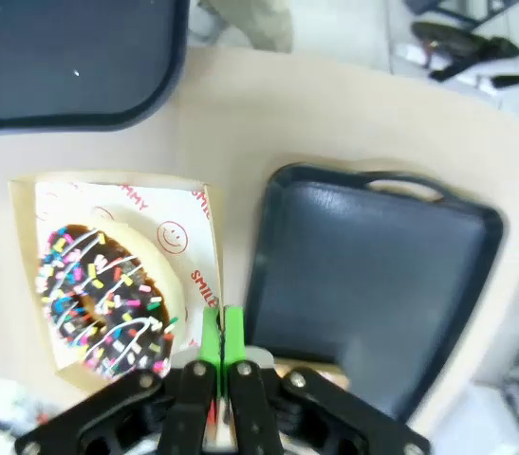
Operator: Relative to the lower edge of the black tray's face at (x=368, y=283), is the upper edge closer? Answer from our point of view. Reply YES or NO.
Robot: YES
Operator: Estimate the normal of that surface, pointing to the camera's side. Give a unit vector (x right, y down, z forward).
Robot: [-0.04, 0.34, -0.94]
